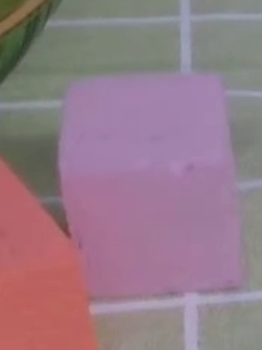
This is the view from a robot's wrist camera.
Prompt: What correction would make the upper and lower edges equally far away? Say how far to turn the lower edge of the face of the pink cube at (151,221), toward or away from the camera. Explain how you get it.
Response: Normal (right, down, forward): x=0.00, y=0.59, z=-0.81
Result: Turn it toward the camera by 38°

